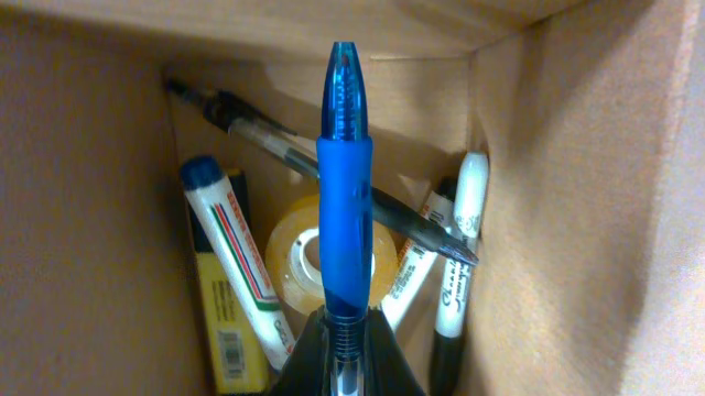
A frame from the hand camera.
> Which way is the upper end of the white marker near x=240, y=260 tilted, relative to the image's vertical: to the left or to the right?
Left.
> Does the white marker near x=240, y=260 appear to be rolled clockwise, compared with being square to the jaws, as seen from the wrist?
Nope.
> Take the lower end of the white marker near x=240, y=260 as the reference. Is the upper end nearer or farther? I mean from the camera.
Nearer.
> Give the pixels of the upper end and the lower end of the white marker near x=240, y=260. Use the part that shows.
x=193, y=158 and x=289, y=363
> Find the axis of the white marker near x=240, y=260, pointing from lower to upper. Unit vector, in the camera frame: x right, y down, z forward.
x=-0.27, y=-0.89, z=-0.37
